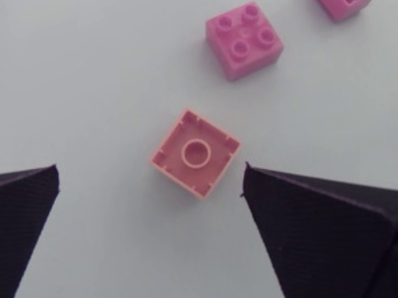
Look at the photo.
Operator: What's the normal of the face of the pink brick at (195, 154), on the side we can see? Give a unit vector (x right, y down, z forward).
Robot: (0.04, -0.17, -0.98)
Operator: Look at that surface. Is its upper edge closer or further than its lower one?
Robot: Further.
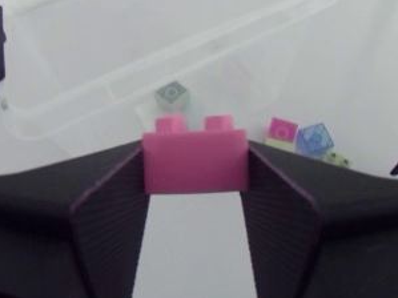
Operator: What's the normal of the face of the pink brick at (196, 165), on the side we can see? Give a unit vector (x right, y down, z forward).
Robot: (-0.03, 0.12, -0.99)
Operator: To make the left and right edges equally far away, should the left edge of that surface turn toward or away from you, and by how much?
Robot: Turn it 2° toward me.
